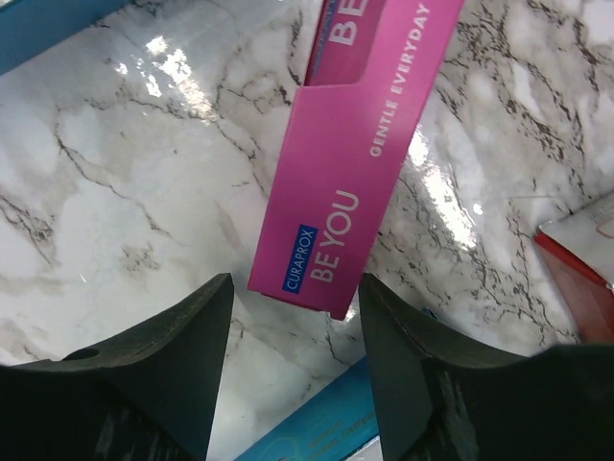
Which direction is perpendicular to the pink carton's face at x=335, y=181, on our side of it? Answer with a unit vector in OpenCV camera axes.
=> [-0.10, 0.39, -0.92]
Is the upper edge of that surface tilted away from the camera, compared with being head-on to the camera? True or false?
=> False
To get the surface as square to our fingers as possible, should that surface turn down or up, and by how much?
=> Turn it 27° down
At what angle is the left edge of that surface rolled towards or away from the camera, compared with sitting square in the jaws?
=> 6° away
